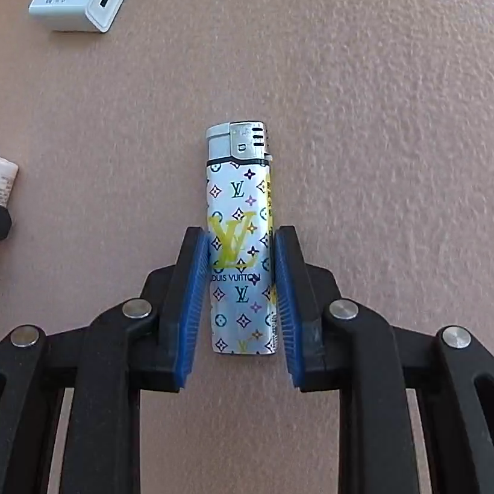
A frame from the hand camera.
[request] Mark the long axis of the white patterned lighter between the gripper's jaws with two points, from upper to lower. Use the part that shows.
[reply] 235,121 and 246,356
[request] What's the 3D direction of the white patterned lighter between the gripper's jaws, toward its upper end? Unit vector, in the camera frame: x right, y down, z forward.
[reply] x=-0.05, y=-1.00, z=0.05
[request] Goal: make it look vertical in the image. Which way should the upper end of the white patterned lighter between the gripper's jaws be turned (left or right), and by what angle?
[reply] Turn it 3 deg right.
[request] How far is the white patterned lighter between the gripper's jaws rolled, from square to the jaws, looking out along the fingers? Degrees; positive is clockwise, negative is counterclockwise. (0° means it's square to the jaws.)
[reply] -3
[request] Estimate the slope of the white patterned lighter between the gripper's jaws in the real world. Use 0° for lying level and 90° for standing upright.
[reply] 0 deg.
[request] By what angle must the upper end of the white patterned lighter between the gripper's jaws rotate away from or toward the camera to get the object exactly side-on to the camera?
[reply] Turn it 5 deg toward the camera.
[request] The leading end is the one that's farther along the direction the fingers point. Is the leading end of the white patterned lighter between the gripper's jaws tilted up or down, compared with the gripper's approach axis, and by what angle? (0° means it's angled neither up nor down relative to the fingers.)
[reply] 56 deg up.
